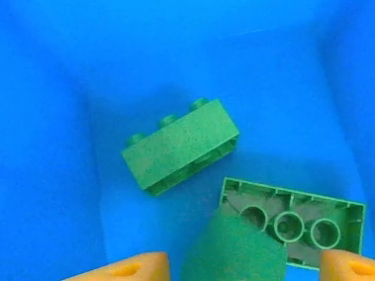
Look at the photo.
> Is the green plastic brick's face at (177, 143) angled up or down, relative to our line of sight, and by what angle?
Up by 13°.
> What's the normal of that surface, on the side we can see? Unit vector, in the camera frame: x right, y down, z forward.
[-0.09, -0.24, -0.97]
